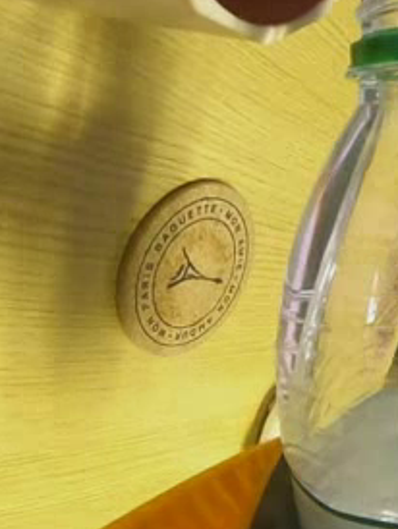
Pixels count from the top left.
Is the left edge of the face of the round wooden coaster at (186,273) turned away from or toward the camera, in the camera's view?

Toward the camera

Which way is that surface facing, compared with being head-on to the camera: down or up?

Down

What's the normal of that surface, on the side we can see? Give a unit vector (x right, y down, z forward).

[0.73, 0.27, -0.62]

